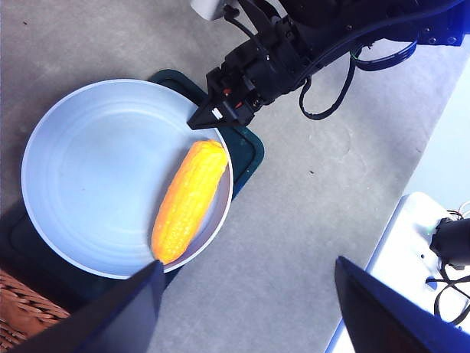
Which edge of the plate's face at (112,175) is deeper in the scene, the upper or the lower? the upper edge
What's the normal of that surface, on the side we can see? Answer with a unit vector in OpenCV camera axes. (0.28, -0.27, -0.92)
